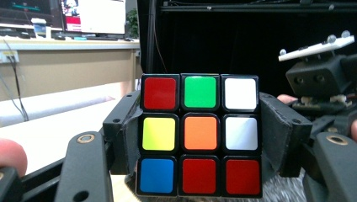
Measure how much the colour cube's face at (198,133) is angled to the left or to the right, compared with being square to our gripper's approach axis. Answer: To the left by 4 deg.
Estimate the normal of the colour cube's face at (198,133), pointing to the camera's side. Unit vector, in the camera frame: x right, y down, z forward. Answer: x=-0.06, y=-0.09, z=-0.99
